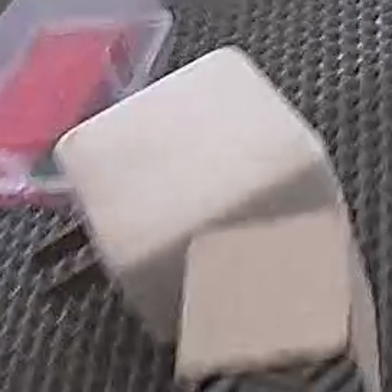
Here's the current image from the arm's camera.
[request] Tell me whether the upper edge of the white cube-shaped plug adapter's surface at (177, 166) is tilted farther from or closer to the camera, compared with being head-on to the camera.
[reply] Farther from the camera.
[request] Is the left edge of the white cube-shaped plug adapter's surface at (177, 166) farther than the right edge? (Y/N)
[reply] Y
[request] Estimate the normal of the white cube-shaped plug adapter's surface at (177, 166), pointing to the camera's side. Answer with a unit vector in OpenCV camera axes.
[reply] x=-0.34, y=-0.60, z=-0.72
